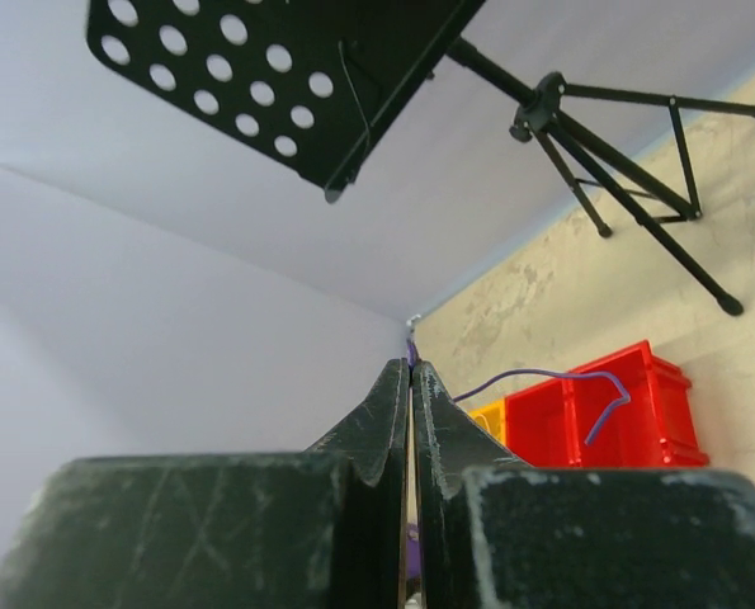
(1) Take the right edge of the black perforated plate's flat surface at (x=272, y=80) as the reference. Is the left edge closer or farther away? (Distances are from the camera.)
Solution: Farther away.
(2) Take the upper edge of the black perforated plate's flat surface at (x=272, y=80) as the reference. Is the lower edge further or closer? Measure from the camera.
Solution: Further.
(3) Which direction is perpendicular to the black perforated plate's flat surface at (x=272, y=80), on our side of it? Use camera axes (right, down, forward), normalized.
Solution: x=-0.16, y=0.79, z=-0.59
